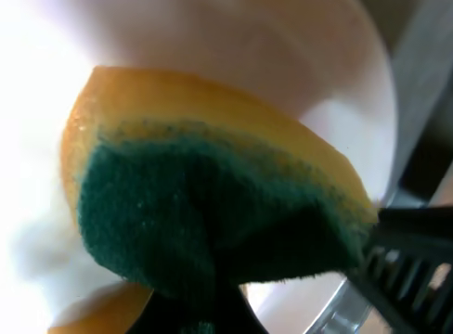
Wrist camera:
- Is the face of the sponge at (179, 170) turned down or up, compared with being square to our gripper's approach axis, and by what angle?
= Up by 19 deg
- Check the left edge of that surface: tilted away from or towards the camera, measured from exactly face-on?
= Towards
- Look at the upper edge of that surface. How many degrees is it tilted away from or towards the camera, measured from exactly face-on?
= Towards by 8 deg
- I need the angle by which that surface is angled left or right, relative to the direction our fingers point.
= Right by 14 deg
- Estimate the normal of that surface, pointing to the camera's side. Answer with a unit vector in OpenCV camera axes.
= [0.31, 0.12, -0.94]
